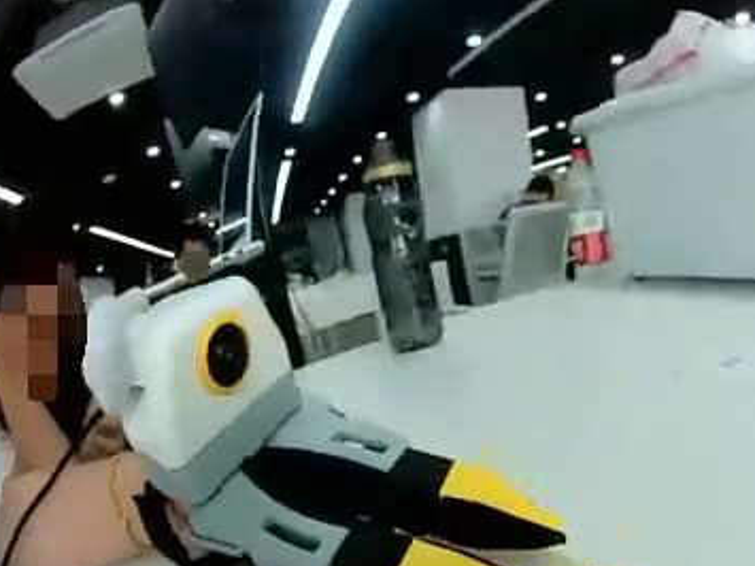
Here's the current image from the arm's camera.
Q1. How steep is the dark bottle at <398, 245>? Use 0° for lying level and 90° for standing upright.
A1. 87°

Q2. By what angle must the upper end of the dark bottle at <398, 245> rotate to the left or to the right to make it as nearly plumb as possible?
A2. turn it left by 1°

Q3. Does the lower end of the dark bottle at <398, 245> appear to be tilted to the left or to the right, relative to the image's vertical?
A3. right

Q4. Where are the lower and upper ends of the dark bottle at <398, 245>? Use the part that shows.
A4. <418, 349> and <385, 140>

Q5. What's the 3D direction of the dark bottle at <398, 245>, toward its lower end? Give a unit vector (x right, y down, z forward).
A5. (0.20, 0.98, 0.01)

